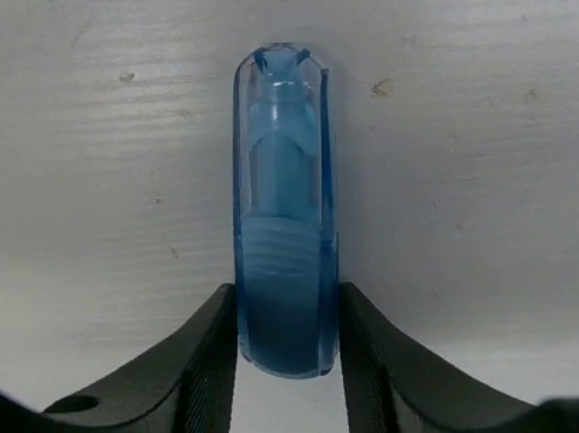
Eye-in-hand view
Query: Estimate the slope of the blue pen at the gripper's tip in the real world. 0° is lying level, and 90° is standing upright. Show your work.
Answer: Ends: upper column 281, row 44; lower column 290, row 378
Axis, lower to upper (right, down, forward): (-0.02, -0.94, -0.33)
Up: (-0.10, 0.46, -0.88)
Result: 8 deg.
